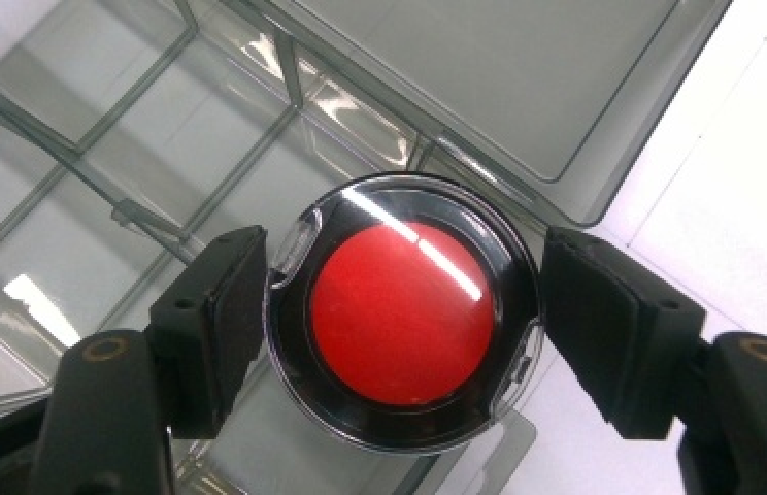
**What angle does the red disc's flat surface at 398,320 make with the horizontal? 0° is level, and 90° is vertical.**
10°

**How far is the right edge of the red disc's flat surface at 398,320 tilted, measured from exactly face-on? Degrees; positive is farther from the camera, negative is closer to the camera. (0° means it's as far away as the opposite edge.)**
2

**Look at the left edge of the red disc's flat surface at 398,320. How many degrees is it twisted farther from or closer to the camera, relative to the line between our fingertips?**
2° farther

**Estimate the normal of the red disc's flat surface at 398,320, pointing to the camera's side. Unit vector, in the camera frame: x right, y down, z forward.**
(0.00, 0.01, -1.00)

